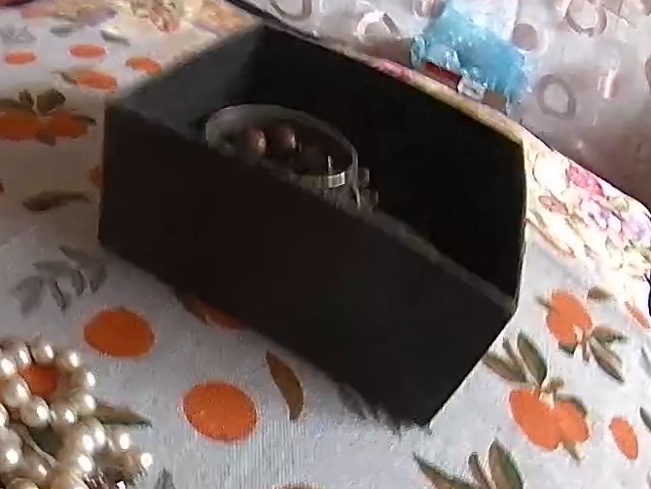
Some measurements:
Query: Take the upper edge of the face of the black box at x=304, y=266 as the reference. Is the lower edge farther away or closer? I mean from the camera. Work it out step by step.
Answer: Normal (right, down, forward): [-0.32, 0.49, -0.81]
Result: farther away
